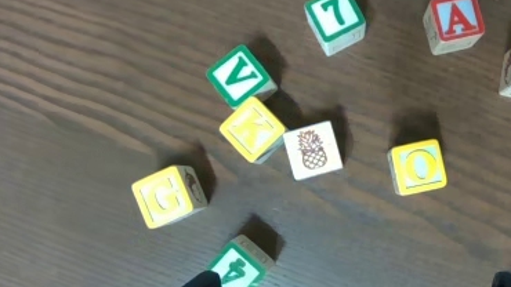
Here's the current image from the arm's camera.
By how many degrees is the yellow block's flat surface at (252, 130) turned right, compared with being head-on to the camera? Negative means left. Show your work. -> Normal (right, down, forward): [-0.20, -0.07, -0.98]
Result: -12
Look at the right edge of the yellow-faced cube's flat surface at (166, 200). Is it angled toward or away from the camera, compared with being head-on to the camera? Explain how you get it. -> Normal (right, down, forward): [-0.21, -0.07, -0.98]
Result: toward
